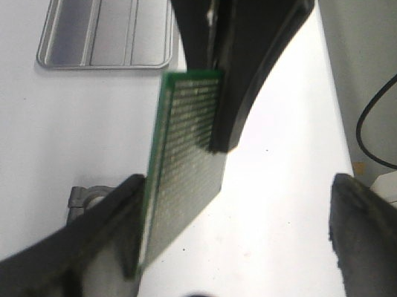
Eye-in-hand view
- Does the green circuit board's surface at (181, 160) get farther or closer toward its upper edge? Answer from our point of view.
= Closer
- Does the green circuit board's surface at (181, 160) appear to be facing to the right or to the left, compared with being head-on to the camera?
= Right
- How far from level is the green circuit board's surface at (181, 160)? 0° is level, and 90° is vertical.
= 83 degrees
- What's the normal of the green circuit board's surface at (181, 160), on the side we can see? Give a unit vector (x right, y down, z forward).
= x=0.91, y=0.29, z=-0.31
